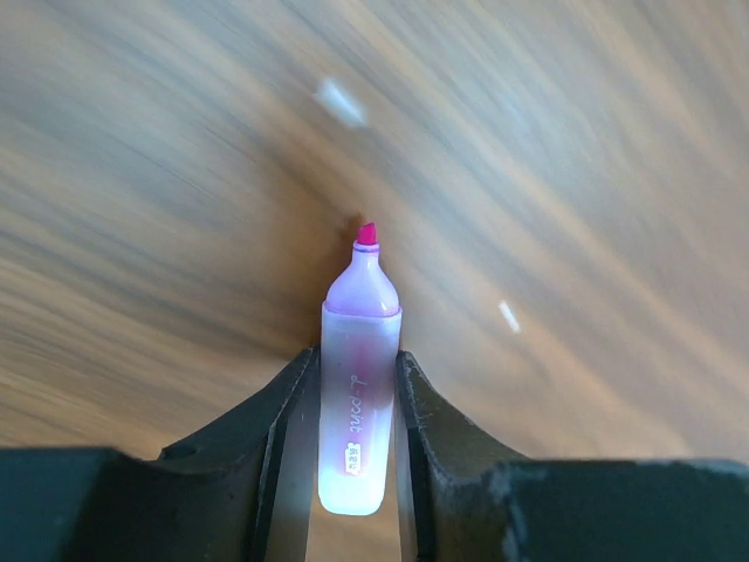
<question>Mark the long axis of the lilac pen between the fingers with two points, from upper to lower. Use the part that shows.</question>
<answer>(363, 223) and (351, 514)</answer>
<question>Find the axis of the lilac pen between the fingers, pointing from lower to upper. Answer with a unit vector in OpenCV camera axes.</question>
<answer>x=0.05, y=-0.94, z=-0.34</answer>
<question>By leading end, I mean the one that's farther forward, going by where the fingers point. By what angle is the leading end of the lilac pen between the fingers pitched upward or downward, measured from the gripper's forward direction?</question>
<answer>Upward by 62 degrees.</answer>
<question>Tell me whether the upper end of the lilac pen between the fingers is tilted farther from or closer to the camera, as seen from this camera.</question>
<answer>Closer to the camera.</answer>
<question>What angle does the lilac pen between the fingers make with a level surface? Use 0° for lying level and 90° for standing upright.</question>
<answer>5 degrees.</answer>
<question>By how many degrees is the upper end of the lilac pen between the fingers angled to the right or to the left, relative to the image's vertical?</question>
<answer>To the right by 3 degrees.</answer>
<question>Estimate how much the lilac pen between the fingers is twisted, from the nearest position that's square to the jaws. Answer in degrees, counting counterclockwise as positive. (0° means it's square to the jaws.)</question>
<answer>-3</answer>
